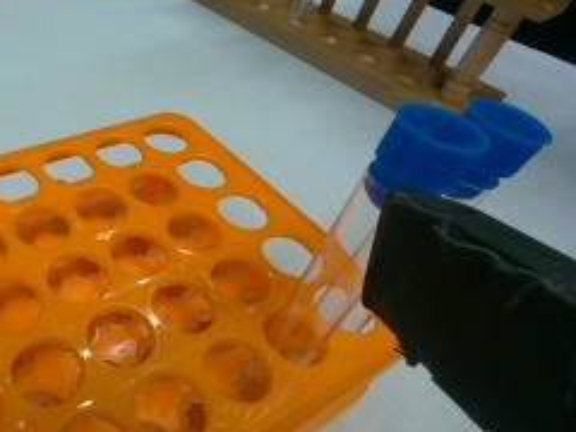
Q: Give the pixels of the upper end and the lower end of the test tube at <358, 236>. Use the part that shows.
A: <440, 106> and <283, 355>
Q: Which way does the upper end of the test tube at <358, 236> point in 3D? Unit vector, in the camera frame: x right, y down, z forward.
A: [0.31, -0.69, -0.65]
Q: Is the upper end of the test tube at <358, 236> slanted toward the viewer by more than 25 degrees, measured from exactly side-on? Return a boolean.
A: true
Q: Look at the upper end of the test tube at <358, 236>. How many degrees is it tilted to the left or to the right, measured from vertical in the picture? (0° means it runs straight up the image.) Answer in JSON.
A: {"direction": "right", "degrees": 32}
